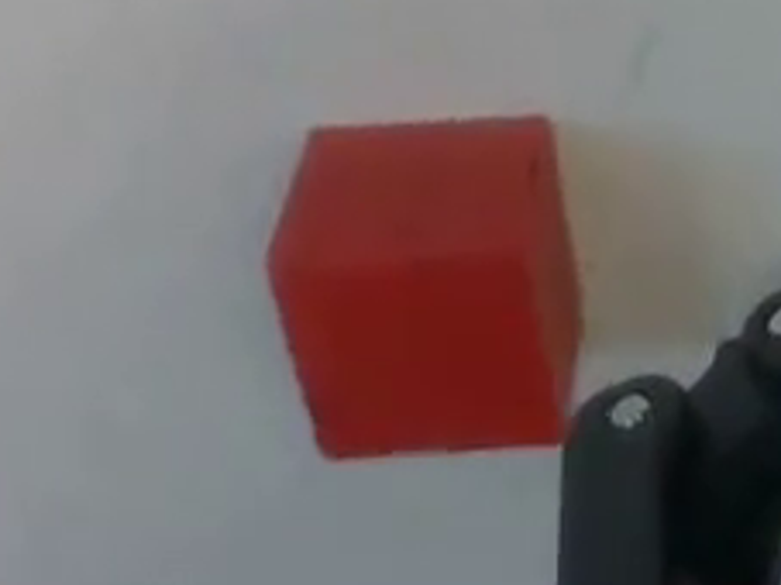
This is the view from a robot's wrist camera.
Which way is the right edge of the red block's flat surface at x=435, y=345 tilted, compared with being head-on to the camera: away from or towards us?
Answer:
towards us
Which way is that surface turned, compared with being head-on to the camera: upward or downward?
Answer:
downward
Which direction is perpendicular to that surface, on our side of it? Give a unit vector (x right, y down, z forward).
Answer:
(-0.15, 0.58, -0.80)
